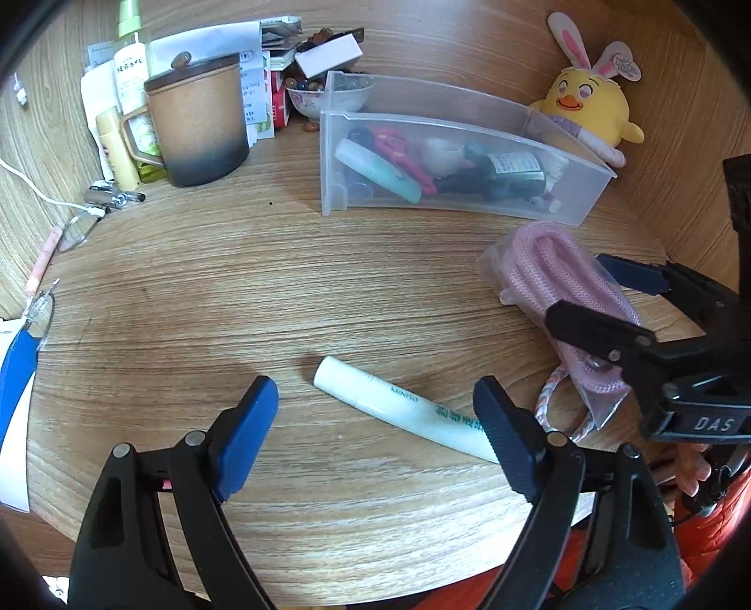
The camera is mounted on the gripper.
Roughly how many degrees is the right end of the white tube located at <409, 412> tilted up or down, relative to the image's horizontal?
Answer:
24 degrees down
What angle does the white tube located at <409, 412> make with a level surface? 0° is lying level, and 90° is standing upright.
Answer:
0 degrees
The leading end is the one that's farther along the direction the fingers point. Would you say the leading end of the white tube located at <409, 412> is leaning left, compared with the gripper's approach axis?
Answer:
yes
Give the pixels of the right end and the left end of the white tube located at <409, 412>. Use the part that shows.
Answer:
<504, 450> and <317, 367>
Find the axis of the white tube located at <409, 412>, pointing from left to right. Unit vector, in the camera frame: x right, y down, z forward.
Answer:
[0.90, 0.40, -0.18]
